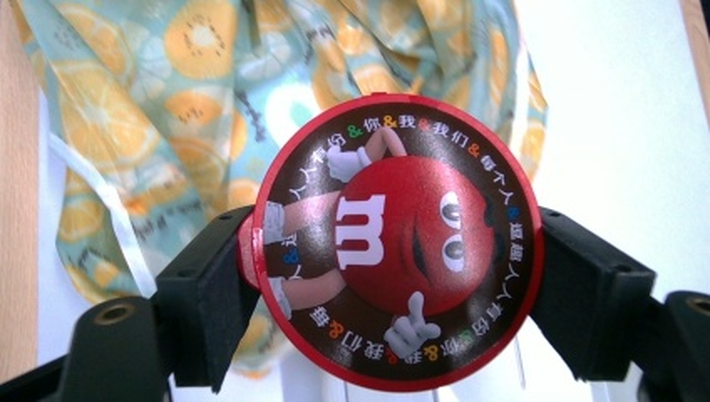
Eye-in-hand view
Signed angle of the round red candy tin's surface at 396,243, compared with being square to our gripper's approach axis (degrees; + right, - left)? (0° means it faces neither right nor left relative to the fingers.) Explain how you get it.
Normal (right, down, forward): (0.04, -0.03, -1.00)
Fingers: (-0.01, -0.31, 0.95)
Result: 2
